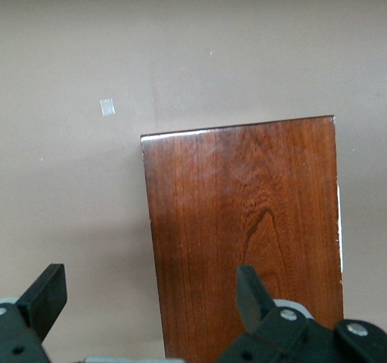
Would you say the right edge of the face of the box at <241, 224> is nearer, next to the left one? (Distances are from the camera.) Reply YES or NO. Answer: NO
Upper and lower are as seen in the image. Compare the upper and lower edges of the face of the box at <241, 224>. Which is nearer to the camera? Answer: upper
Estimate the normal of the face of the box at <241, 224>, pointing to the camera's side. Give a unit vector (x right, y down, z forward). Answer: [0.20, 0.09, -0.98]
